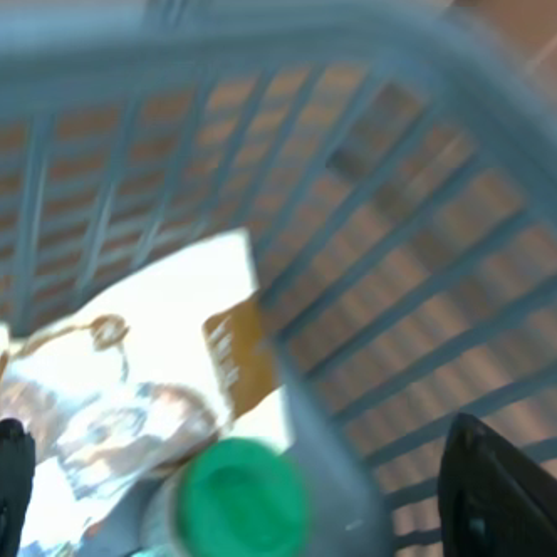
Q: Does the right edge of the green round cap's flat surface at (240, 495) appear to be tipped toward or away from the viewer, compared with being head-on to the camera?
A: Away
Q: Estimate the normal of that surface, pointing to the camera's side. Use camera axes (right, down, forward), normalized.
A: (0.38, -0.41, -0.83)
